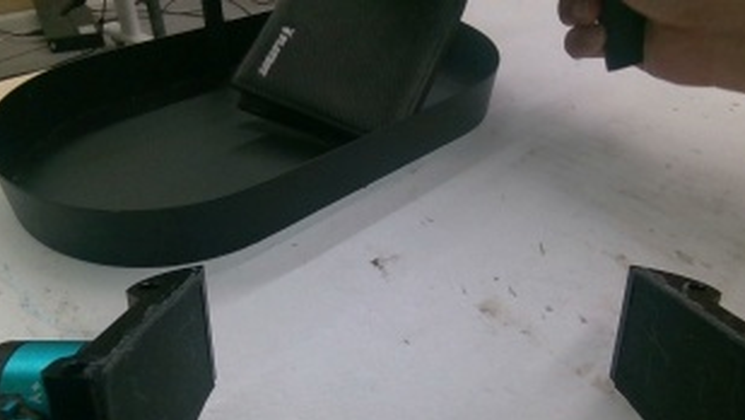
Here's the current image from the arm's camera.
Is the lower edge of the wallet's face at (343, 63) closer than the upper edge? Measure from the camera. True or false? True
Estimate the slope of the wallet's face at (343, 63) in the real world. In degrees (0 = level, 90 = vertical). 41 degrees
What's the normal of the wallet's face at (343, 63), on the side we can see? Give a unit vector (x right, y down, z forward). (0.02, -0.25, -0.97)
